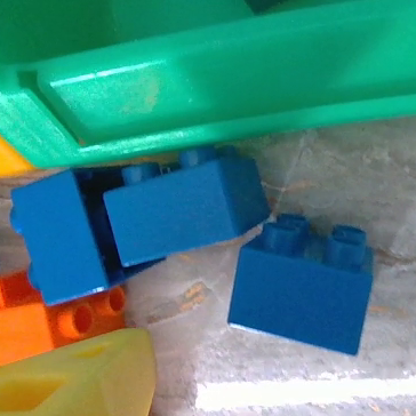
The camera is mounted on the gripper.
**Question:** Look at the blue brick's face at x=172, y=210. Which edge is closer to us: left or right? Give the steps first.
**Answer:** Normal (right, down, forward): (-0.34, 0.12, -0.93)
Result: The right edge

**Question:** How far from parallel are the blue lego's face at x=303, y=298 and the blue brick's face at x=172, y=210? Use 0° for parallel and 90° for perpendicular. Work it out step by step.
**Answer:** Normal (right, down, forward): (-0.35, 0.09, -0.93)
Other normal: (-0.34, 0.12, -0.93)
Result: 1 deg

